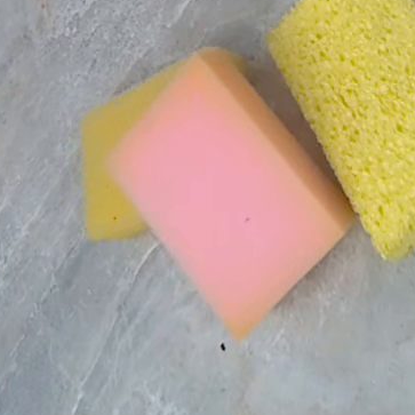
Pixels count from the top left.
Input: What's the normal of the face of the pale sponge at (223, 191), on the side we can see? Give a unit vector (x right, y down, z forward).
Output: x=-0.39, y=0.25, z=-0.89
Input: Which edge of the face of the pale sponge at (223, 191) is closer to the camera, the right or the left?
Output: Right.
